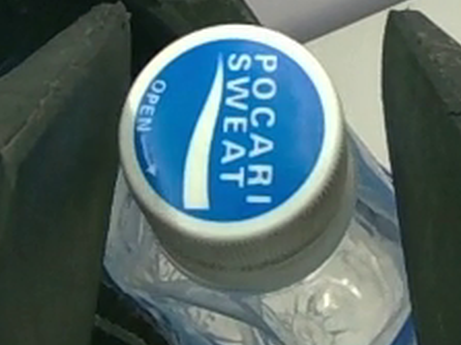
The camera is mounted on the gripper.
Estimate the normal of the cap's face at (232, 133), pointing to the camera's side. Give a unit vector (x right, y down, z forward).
[-0.13, -0.23, -0.97]
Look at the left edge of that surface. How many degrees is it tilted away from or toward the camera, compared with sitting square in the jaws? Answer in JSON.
{"direction": "away", "degrees": 5}
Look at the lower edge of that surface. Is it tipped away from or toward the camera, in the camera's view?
Toward.
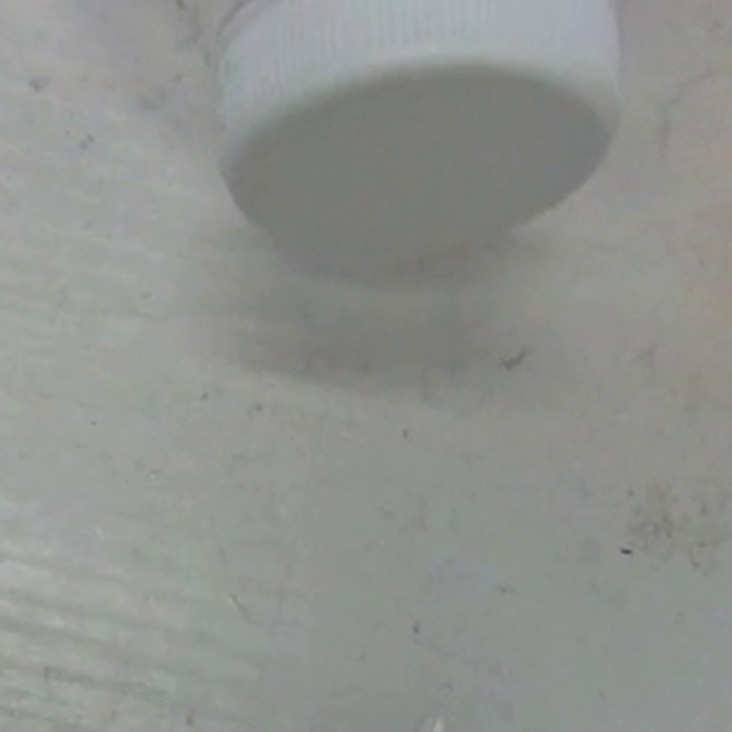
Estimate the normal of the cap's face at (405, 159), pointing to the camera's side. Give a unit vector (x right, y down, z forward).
[0.08, 0.92, -0.38]
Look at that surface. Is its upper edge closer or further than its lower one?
Closer.
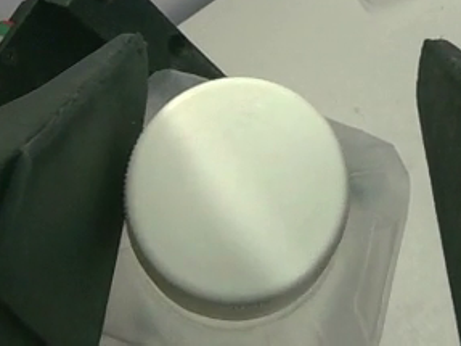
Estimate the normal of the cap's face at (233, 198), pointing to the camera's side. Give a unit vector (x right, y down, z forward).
[0.01, -0.33, -0.94]
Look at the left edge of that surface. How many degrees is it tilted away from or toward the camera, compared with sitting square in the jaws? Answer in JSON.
{"direction": "toward", "degrees": 5}
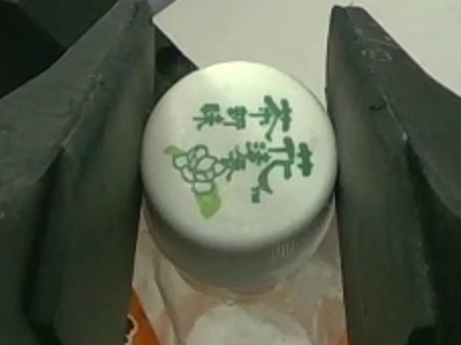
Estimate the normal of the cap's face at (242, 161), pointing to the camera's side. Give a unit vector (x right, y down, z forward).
[-0.07, -0.33, -0.94]
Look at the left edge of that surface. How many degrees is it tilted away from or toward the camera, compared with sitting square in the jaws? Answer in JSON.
{"direction": "away", "degrees": 3}
